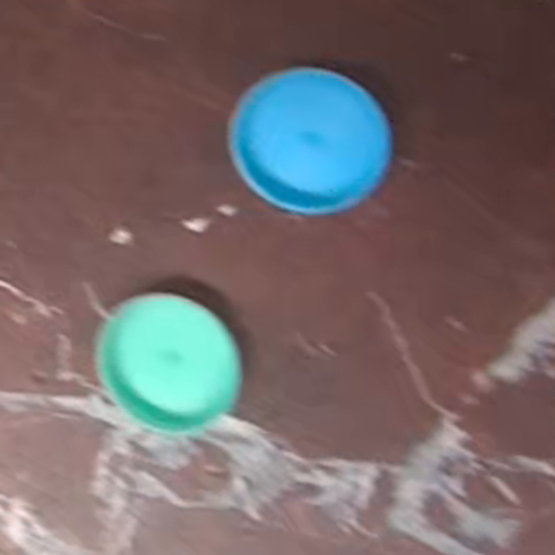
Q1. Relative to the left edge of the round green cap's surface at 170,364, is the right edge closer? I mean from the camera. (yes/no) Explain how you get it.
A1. Normal (right, down, forward): x=-0.11, y=0.07, z=-0.99
Result: Yes

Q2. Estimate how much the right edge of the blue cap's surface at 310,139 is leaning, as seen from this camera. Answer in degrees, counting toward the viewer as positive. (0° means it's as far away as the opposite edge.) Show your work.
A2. Normal (right, down, forward): x=-0.15, y=0.09, z=-0.98
Result: 7

